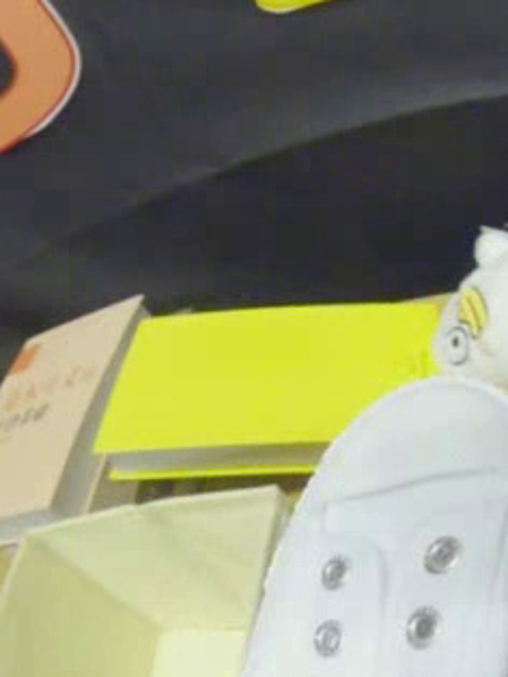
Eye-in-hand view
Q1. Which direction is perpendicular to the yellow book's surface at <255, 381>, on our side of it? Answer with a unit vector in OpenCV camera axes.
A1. [-0.16, -0.74, -0.66]

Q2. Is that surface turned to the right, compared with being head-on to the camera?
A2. Nope.

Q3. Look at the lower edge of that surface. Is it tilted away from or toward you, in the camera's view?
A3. Toward.

